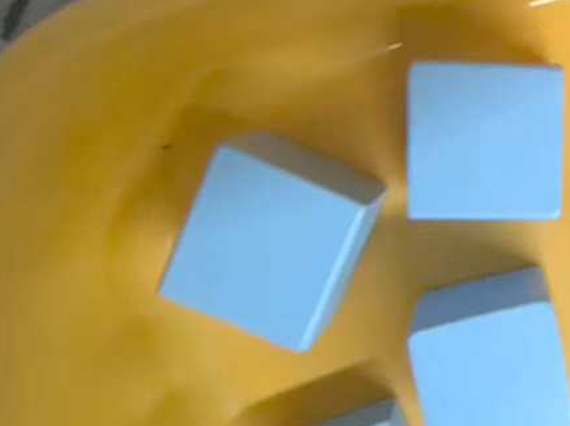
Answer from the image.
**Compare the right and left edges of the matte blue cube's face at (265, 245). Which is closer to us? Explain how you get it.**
Normal (right, down, forward): x=-0.23, y=0.19, z=-0.95
Result: The right edge

